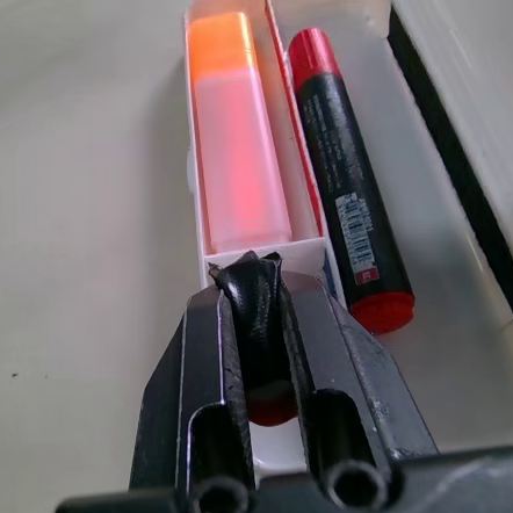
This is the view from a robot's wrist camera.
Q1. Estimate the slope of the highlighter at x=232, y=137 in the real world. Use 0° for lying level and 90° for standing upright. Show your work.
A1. Ends: upper x=218, y=10; lower x=245, y=249
Axis, lower to upper (right, down, forward): [-0.11, -0.87, 0.48]
Up: [-0.05, -0.51, -0.86]
Result: 3 degrees

